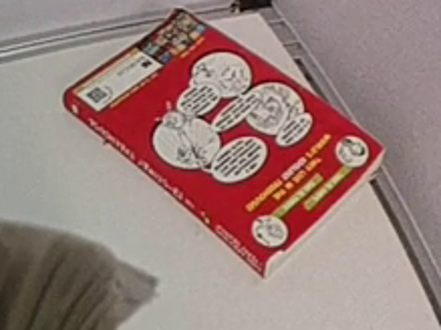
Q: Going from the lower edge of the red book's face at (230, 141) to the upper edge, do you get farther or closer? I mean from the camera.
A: farther
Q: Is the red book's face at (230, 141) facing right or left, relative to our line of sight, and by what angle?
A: right by 6°
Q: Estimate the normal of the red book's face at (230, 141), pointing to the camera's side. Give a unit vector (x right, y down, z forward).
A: [0.07, -0.61, -0.79]
